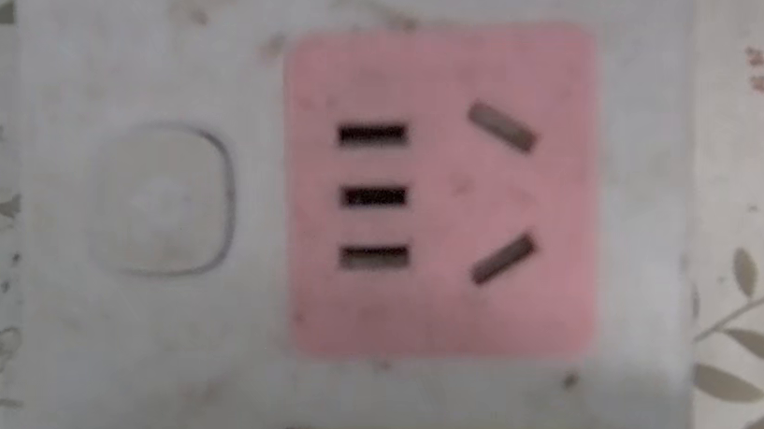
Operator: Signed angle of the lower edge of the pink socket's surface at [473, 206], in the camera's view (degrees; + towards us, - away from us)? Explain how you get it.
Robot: Normal (right, down, forward): x=-0.01, y=-0.08, z=-1.00
Result: 5
